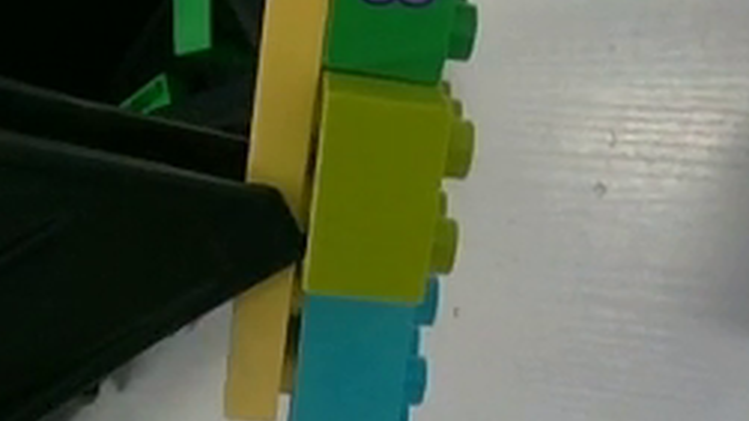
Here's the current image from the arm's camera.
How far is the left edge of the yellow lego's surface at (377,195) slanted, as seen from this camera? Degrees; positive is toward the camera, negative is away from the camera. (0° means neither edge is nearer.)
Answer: 4
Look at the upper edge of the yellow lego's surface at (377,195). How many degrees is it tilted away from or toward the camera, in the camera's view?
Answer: 18° toward the camera.
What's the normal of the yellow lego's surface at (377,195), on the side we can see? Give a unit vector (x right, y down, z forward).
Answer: [0.06, 0.32, -0.95]
